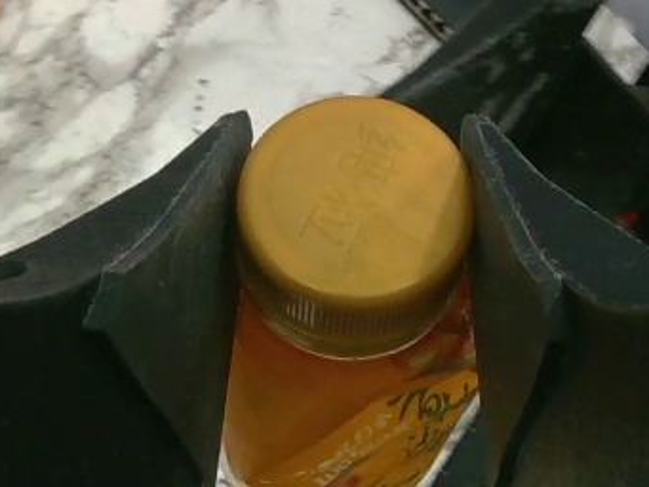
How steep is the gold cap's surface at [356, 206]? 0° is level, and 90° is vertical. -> 23 degrees
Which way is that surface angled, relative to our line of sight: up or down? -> up
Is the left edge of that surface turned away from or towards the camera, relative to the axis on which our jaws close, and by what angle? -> 7 degrees towards
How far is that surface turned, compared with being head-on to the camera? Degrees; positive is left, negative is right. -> -5
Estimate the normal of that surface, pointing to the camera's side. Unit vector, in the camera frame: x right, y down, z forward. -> (0.05, -0.45, -0.89)
